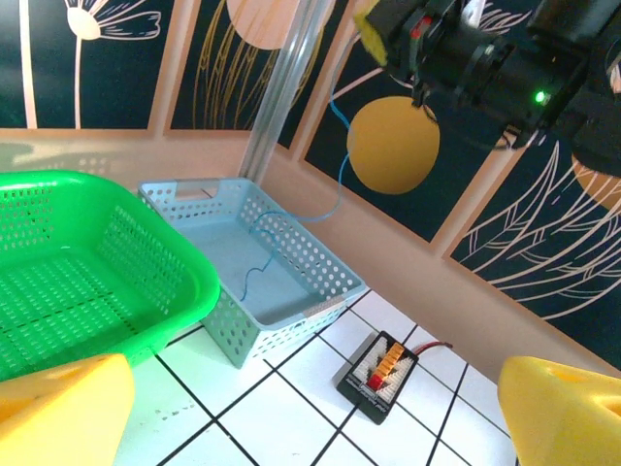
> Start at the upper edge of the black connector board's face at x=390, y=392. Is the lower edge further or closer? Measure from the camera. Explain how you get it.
Normal (right, down, forward): (0.40, -0.80, -0.45)
Result: closer
